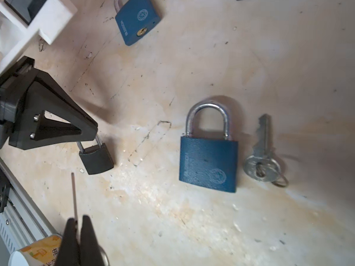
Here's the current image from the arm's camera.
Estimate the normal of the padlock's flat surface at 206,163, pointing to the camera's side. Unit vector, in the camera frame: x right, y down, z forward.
(-0.37, -0.01, -0.93)
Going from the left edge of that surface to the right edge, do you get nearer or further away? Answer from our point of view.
Nearer.
